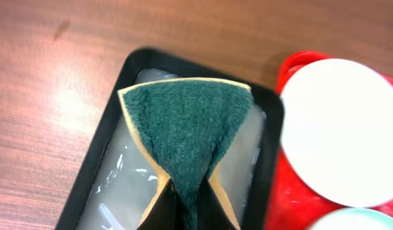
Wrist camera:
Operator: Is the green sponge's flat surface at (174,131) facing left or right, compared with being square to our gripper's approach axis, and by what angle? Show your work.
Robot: Normal (right, down, forward): [0.08, -0.09, -0.99]
Fingers: [-0.03, -0.44, 0.90]
Result: 3 degrees right
